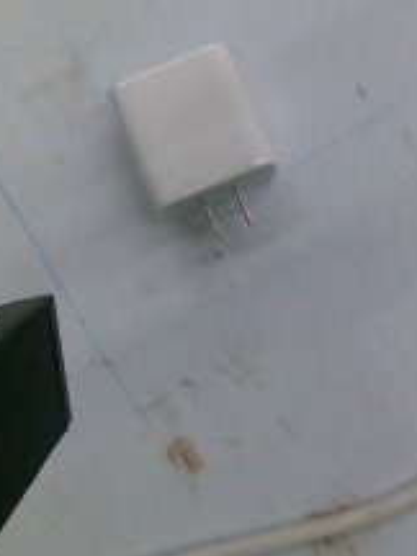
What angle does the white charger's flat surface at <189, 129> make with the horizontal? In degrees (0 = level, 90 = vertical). 1 degree.
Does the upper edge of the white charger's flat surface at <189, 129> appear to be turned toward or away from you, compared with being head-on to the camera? Away from me.
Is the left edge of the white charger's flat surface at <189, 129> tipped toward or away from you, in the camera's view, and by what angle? Away from me by 9 degrees.
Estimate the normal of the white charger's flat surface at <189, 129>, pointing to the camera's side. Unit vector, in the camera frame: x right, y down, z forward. (-0.11, -0.10, -0.99)
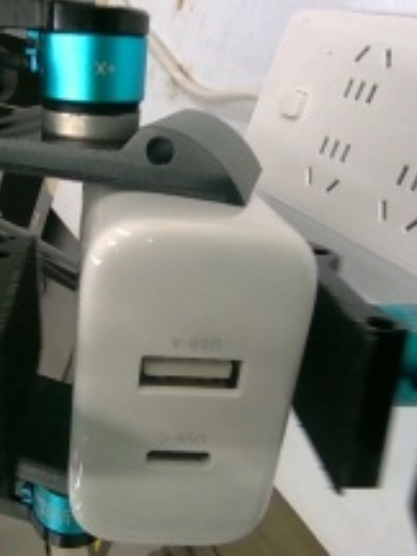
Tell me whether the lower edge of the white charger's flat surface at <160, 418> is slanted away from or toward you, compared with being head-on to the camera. Away from me.
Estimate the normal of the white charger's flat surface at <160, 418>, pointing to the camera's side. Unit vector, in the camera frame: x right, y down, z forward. (0.13, 0.43, -0.89)
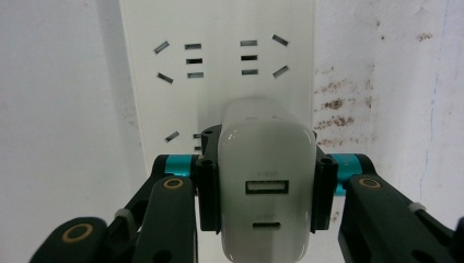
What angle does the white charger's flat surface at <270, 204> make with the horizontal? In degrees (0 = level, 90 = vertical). 2 degrees.
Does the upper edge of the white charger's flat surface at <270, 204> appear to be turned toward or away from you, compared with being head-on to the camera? Toward me.
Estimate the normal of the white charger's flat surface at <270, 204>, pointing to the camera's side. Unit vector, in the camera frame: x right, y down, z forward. (0.01, 0.29, -0.96)
